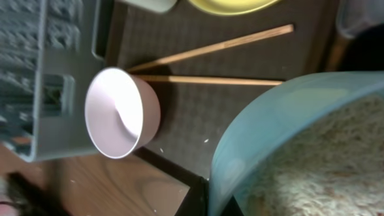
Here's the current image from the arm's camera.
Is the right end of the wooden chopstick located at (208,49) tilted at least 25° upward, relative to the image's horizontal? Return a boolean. False
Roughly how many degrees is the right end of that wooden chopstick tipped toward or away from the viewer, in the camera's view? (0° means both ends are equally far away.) 31° toward.
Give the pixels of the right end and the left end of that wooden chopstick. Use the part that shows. (293,27) and (127,70)
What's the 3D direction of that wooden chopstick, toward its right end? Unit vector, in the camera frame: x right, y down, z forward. x=0.83, y=-0.09, z=-0.56
